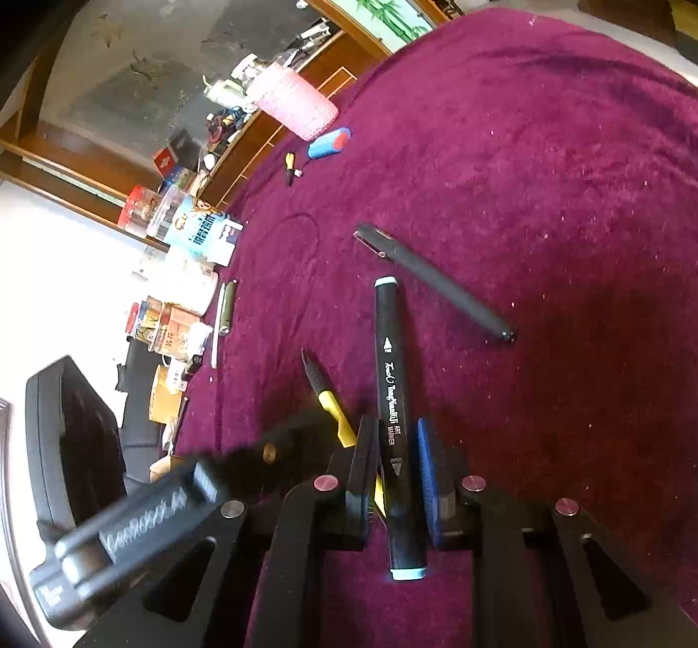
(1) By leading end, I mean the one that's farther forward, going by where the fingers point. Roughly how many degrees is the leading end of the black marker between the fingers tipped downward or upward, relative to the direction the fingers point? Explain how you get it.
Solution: Ends: upper <384, 276>; lower <407, 580>
Axis, lower to upper (right, down, forward): [0.01, -0.83, 0.56]
Fingers: [0.14, -0.20, 0.97]
Result: 45 deg up.
